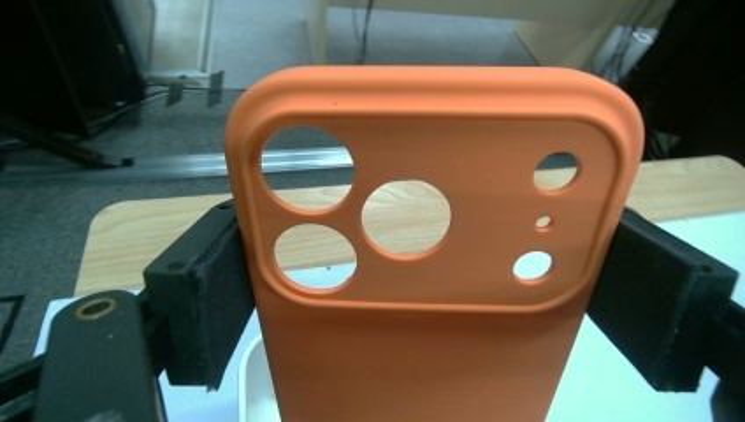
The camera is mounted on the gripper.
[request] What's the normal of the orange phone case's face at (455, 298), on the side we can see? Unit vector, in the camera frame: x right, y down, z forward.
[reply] [-0.03, 0.44, -0.90]
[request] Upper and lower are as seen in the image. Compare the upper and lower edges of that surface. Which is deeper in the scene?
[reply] Lower.
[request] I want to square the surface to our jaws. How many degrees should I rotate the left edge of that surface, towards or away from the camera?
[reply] Turn it 2° towards the camera.
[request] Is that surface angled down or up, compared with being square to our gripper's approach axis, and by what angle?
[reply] 8° down.
